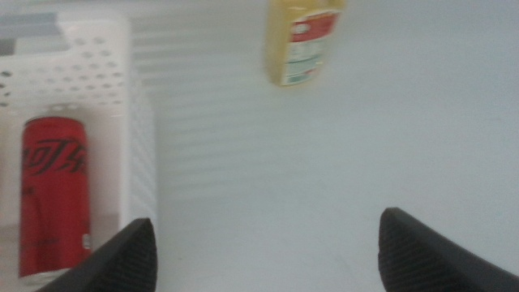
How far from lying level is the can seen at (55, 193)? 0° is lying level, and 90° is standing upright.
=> 1 deg.
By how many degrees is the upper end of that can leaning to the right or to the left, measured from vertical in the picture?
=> 1 deg right.
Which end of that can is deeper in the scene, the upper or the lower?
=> Upper.
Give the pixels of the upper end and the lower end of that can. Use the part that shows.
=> (56, 116) and (54, 272)
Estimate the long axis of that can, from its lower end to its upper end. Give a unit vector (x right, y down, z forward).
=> (-0.19, -0.91, 0.37)
